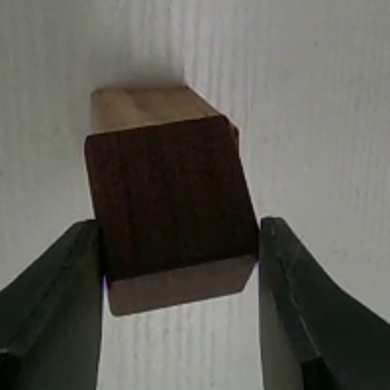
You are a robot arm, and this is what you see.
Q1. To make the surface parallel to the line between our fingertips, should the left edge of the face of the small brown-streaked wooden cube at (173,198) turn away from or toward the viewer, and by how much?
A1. Turn it away from the viewer by 6 degrees.

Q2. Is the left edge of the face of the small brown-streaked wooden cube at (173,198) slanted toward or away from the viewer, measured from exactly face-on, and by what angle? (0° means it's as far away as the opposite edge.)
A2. Toward by 3 degrees.

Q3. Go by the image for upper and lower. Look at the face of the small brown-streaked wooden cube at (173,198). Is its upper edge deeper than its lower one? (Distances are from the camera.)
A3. Yep.

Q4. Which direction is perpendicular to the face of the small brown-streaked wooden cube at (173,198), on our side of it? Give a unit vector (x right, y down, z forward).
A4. x=0.07, y=-0.35, z=-0.93

